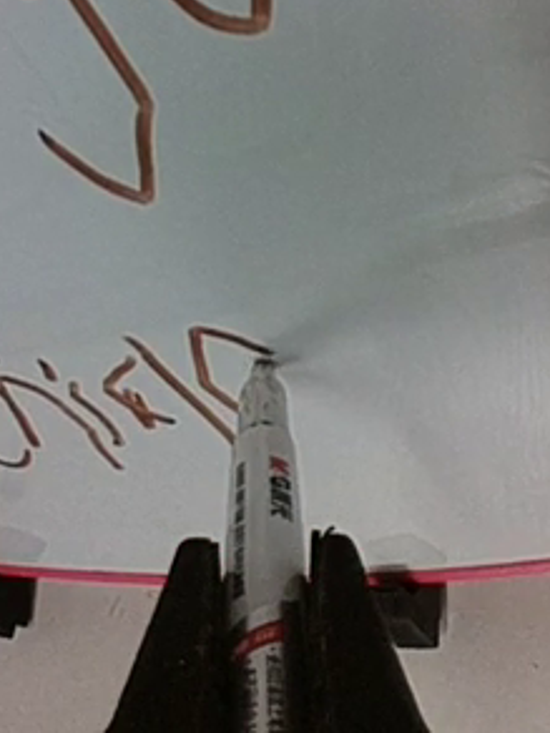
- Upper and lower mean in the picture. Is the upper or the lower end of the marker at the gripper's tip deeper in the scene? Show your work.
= Ends: upper [264, 360]; lower [263, 731]
Axis, lower to upper (right, down, forward): [-0.01, -0.36, 0.93]
Result: The upper end.
